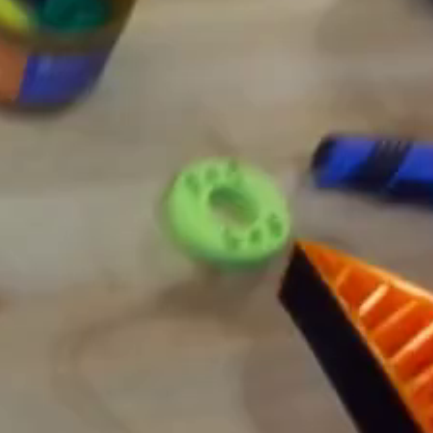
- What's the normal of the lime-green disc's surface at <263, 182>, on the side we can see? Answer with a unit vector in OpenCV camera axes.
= (0.39, -0.55, -0.74)
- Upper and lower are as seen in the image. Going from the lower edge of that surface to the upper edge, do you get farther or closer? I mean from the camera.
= Farther
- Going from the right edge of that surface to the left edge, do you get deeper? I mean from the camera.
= No
